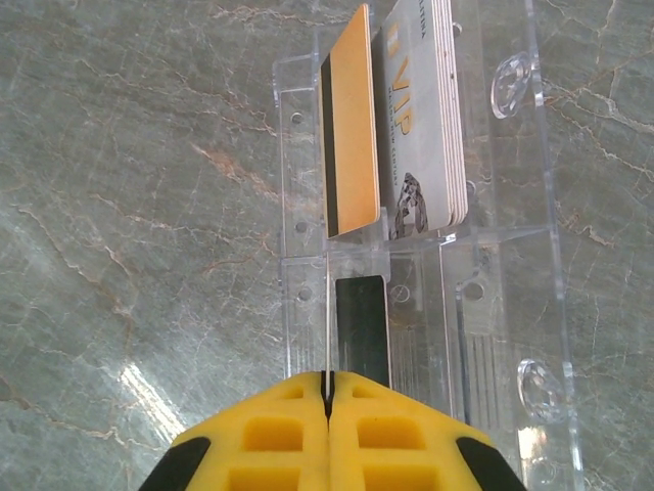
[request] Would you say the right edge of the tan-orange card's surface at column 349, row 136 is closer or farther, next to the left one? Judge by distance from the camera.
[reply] closer
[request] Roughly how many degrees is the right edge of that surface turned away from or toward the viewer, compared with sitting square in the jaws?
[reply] toward the viewer by 68°
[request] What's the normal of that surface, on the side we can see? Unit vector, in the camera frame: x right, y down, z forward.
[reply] (-0.93, 0.00, -0.36)
